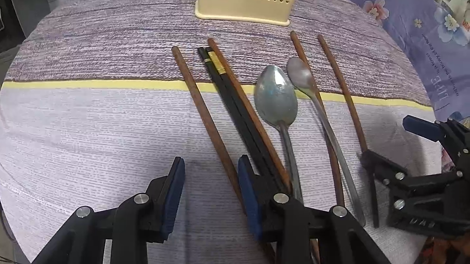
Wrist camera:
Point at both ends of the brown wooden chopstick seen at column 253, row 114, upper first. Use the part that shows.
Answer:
column 209, row 38 and column 292, row 192
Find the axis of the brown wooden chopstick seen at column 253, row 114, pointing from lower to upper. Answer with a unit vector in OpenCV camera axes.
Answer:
(-0.39, -0.84, 0.37)
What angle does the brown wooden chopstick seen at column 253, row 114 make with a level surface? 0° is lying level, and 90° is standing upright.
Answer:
1°
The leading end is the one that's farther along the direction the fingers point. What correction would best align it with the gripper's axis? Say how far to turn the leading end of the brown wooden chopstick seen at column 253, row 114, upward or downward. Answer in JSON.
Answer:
{"turn": "down", "degrees": 42}
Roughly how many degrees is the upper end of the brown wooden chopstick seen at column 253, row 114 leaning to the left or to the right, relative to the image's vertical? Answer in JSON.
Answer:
{"direction": "left", "degrees": 28}
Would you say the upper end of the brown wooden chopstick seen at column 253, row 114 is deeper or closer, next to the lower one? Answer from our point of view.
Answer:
Deeper
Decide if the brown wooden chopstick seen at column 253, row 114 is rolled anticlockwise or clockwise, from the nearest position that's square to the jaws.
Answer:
Anticlockwise
